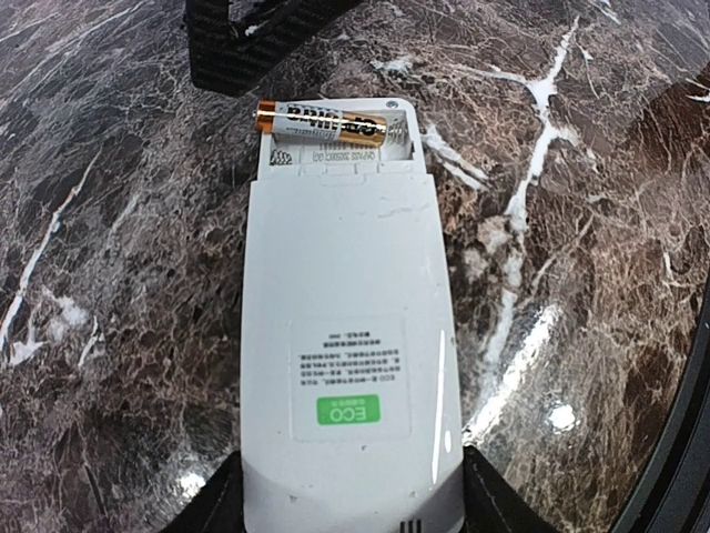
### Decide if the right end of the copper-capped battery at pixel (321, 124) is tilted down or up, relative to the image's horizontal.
down

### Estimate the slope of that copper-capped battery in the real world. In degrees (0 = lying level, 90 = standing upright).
11 deg

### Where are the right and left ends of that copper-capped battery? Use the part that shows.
(386, 135) and (256, 115)

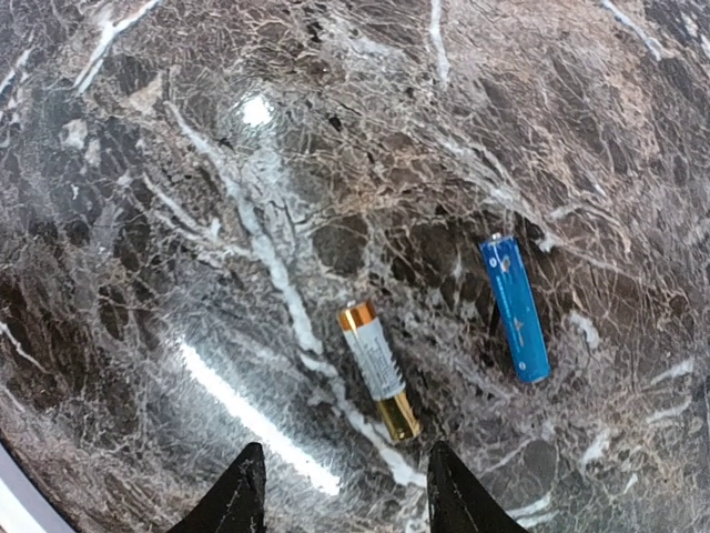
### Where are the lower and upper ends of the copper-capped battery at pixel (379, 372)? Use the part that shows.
(407, 439) and (351, 305)

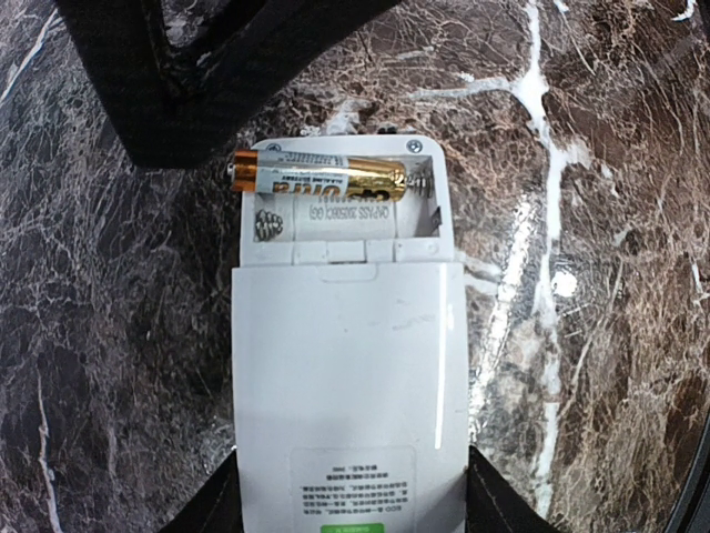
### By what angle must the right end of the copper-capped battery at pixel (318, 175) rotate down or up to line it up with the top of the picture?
turn it up by 4 deg

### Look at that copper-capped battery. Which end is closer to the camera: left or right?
left

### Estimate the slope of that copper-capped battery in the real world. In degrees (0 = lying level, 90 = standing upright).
14 deg

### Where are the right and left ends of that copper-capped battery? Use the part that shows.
(406, 183) and (229, 170)

